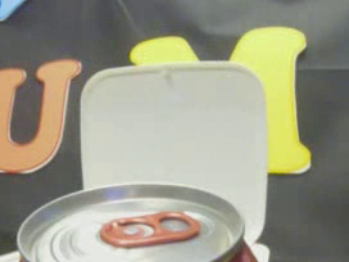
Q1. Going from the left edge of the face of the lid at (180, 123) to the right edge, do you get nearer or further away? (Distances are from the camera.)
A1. nearer

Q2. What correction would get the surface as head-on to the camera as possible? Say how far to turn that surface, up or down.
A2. turn it down by 3°

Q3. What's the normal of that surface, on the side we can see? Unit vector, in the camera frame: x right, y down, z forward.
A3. [-0.32, -0.02, -0.95]

